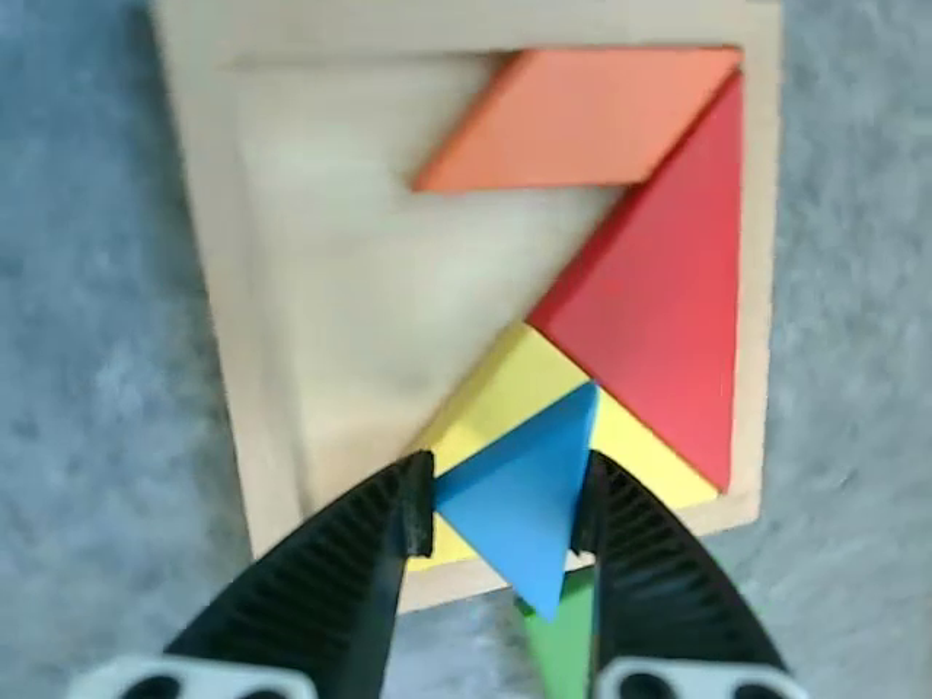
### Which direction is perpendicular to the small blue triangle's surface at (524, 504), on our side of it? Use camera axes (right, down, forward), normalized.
(0.00, 0.33, -0.94)

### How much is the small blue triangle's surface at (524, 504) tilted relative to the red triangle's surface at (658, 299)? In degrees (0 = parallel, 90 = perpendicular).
20°

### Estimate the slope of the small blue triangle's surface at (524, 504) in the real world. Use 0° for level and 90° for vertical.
20°

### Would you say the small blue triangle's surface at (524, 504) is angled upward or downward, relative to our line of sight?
Downward

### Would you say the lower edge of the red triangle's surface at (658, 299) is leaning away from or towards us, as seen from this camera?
Away from us

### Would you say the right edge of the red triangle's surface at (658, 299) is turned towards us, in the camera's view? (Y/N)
N

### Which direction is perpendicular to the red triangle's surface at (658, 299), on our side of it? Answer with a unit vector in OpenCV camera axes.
(0.33, 0.22, -0.92)

